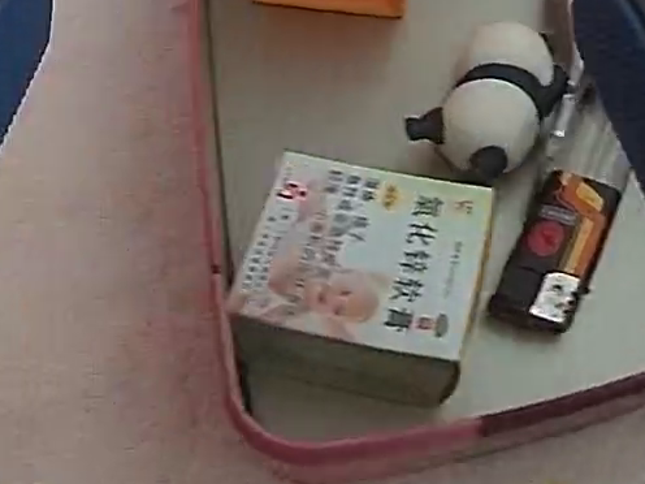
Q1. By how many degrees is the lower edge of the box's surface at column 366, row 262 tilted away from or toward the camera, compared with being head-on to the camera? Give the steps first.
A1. Normal (right, down, forward): (-0.02, -0.41, -0.91)
Result: Toward by 23 degrees

